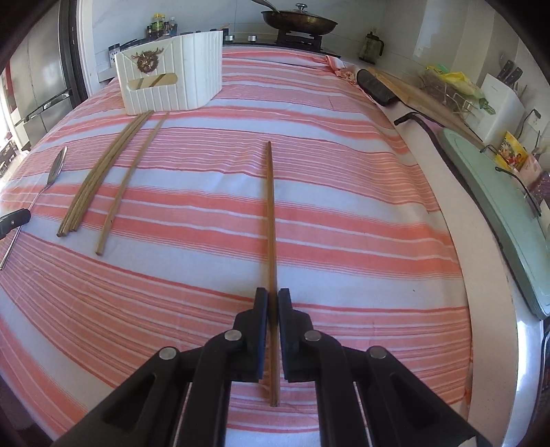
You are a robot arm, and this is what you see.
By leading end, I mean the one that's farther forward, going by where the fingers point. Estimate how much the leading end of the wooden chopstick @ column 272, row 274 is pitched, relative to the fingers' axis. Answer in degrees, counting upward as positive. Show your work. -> Ends: upper column 269, row 141; lower column 275, row 406
Axis, lower to upper (right, down, forward): [-0.03, -0.81, 0.59]
Fingers: [-0.02, -0.19, 0.98]
Result: 43
